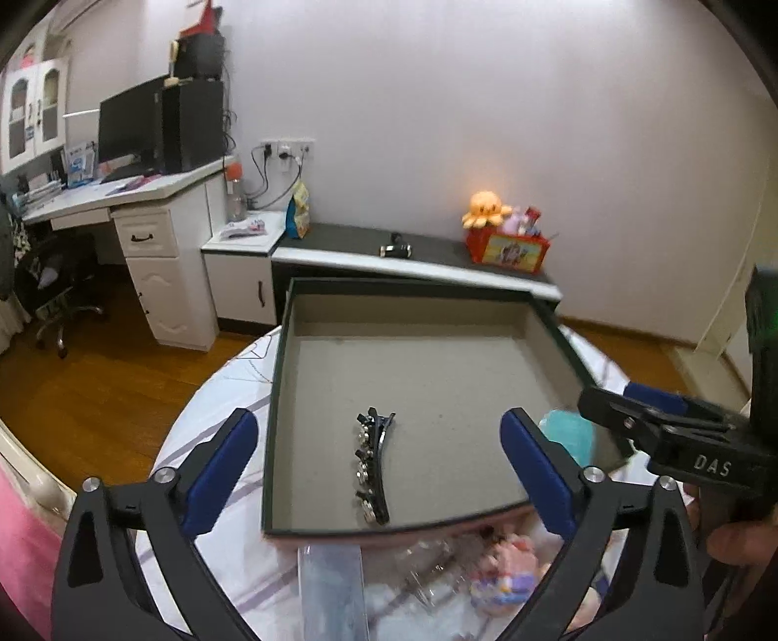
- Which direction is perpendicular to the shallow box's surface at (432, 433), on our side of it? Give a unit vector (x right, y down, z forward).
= [0.15, -0.77, -0.62]
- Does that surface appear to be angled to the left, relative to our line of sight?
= Nope.
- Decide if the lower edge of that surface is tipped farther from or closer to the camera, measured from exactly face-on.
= Closer to the camera.
